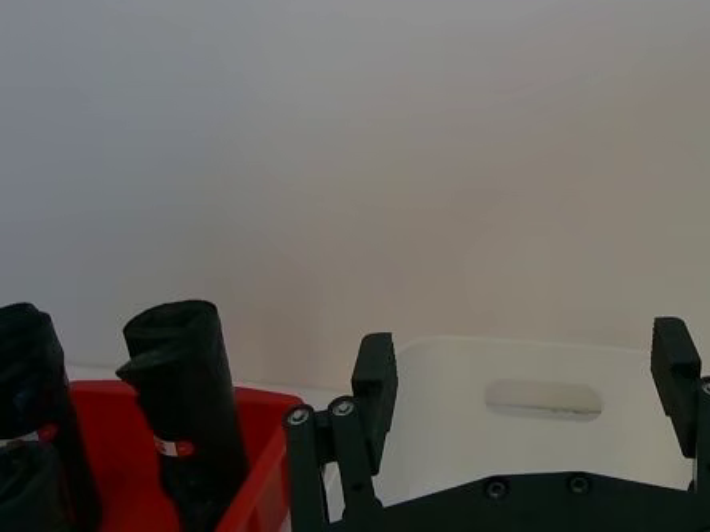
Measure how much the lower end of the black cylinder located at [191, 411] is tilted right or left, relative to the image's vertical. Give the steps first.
Ends: lower [215, 528]; upper [168, 303]
Result: right by 12 deg

